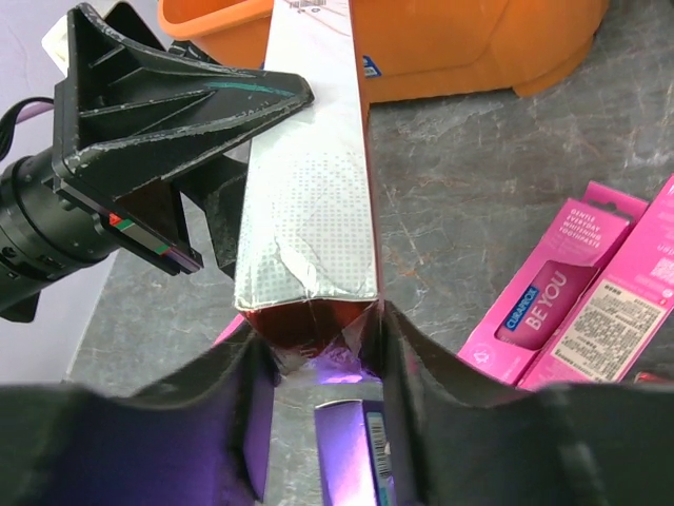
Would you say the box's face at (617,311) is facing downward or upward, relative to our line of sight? Up
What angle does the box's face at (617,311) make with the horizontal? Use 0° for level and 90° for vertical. 2 degrees
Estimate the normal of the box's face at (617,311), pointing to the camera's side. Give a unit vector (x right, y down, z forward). (-0.52, -0.30, -0.80)
